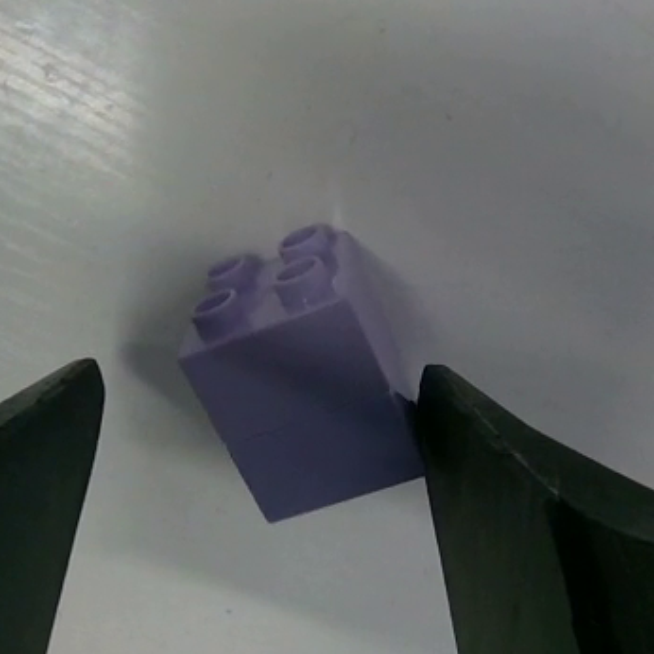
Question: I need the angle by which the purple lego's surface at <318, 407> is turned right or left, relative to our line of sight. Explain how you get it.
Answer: Normal (right, down, forward): [0.03, 0.46, -0.89]
Result: 2 degrees right

